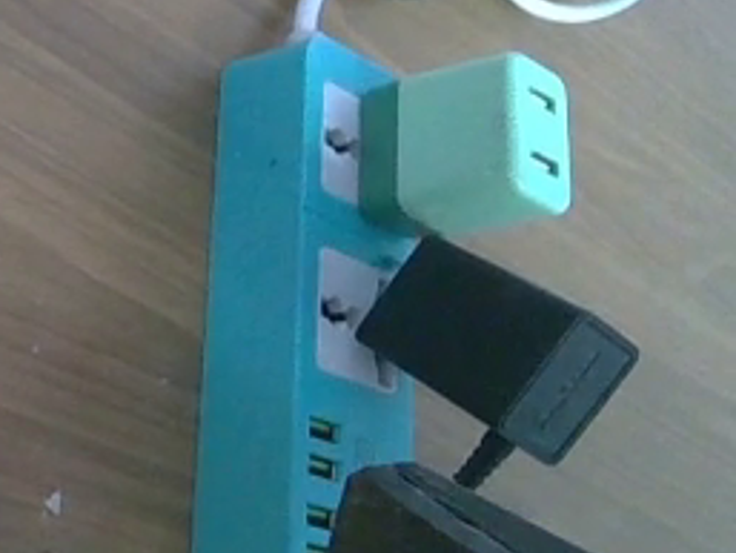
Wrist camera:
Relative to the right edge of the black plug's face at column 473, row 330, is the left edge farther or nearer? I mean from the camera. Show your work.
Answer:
Normal (right, down, forward): [-0.60, -0.36, -0.72]
Result: farther
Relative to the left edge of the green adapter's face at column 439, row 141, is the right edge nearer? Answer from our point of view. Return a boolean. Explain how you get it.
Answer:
Normal (right, down, forward): [-0.56, -0.25, -0.79]
Result: true
